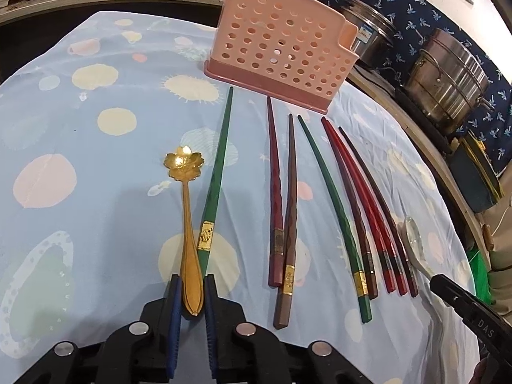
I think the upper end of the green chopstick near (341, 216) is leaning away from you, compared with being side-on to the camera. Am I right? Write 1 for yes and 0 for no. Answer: 1
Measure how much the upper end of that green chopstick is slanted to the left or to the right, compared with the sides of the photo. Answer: left by 18 degrees
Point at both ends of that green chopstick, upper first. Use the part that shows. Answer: (298, 115) and (366, 322)
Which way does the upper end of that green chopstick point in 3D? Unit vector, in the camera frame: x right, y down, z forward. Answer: (-0.13, -0.77, 0.62)
